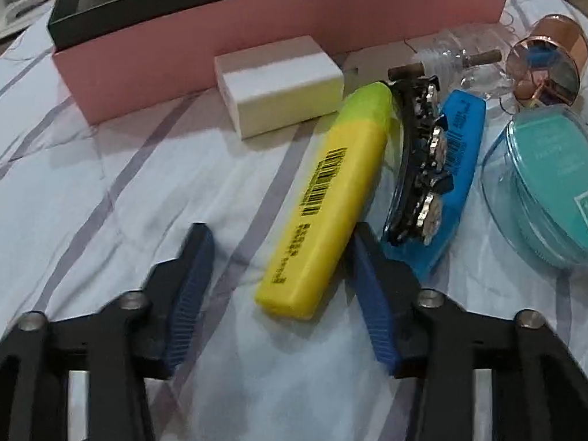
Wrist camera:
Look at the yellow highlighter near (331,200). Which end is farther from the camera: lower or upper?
upper
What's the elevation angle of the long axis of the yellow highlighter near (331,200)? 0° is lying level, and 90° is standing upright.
5°
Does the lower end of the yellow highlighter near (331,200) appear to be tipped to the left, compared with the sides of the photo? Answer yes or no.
yes
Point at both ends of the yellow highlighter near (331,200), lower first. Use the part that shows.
(278,316) and (378,82)
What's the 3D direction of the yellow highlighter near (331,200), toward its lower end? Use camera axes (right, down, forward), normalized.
x=-0.41, y=0.85, z=-0.33
